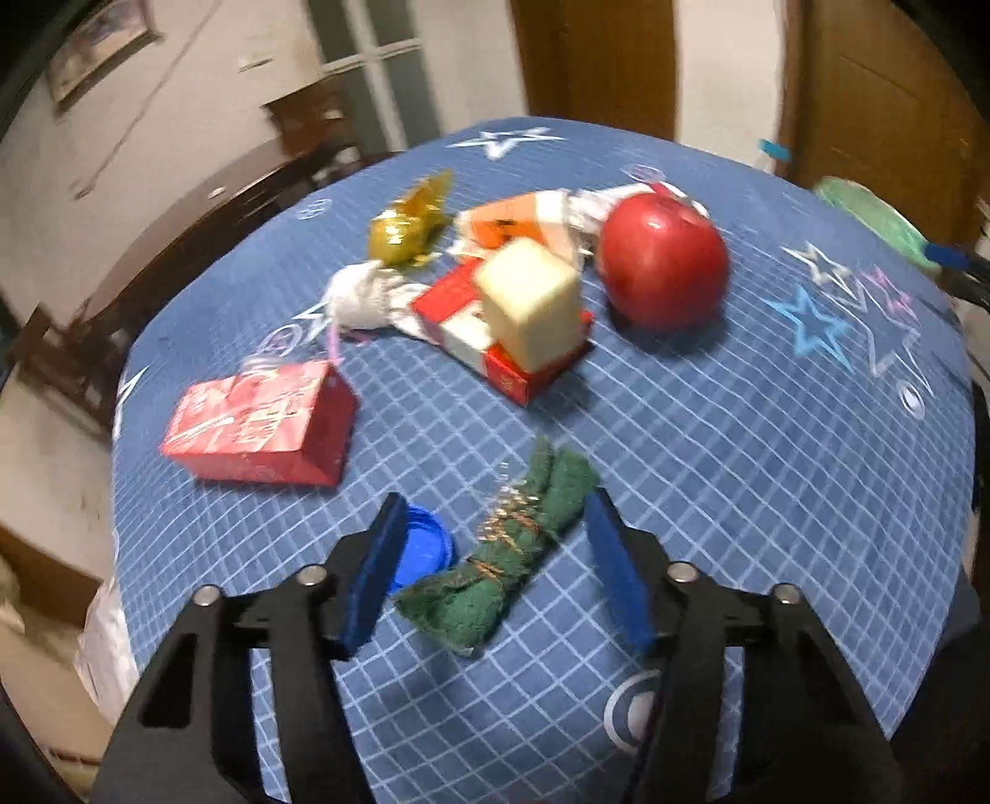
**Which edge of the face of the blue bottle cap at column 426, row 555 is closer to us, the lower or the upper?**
lower

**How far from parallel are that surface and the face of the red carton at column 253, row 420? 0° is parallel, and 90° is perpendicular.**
5°

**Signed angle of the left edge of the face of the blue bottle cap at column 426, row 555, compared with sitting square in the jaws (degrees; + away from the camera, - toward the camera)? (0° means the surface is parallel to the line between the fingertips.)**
13

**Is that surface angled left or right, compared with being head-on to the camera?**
left

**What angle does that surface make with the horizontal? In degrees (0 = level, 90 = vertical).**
4°

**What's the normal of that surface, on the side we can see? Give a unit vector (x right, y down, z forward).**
(-0.22, -0.58, -0.78)

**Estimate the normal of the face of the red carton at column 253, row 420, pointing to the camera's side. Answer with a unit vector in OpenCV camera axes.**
(-0.17, -0.52, -0.84)

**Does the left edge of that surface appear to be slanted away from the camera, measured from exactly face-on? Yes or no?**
yes

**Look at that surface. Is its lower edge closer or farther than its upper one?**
closer

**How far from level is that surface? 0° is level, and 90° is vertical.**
2°

